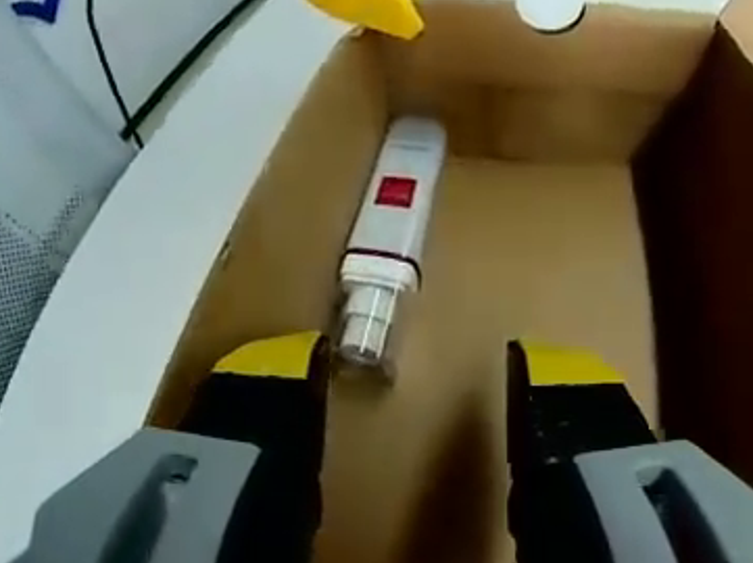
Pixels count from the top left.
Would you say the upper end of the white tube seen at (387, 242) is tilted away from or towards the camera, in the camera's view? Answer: Away from the camera
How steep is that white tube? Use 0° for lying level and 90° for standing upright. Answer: 4 degrees
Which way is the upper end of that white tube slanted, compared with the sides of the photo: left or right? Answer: Right
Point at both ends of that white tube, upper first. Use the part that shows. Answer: (423, 118) and (351, 365)
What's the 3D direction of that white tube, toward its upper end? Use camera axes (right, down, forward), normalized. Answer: [0.26, -0.89, 0.38]
